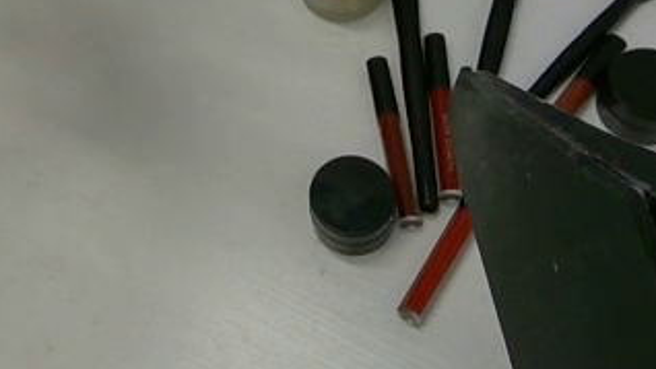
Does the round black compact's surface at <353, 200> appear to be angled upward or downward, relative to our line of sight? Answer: upward
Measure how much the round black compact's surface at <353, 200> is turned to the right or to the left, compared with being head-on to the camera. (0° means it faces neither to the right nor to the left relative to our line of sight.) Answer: 0°
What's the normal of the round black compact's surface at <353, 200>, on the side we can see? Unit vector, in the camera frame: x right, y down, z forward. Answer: (-0.03, -0.34, -0.94)
